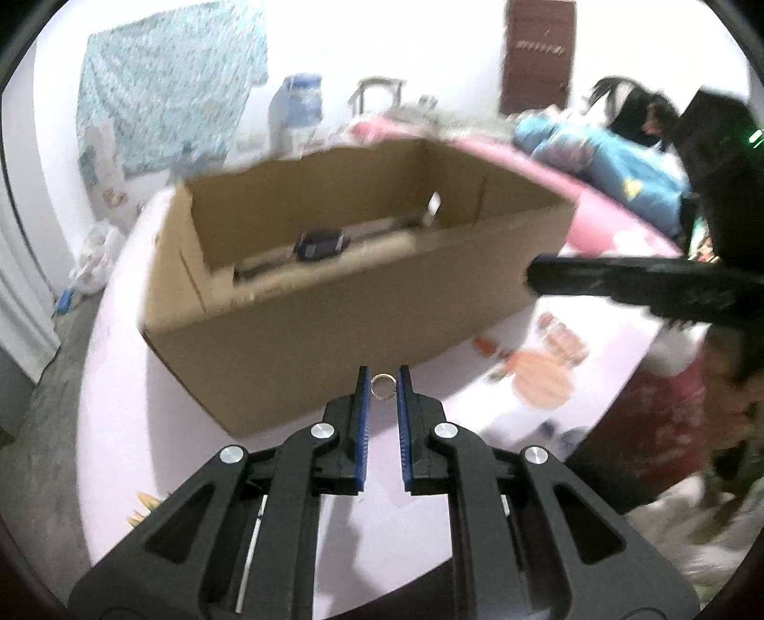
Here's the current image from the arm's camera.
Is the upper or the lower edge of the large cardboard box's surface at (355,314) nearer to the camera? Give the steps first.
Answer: Normal (right, down, forward): (0.48, 0.66, -0.59)
Result: Upper
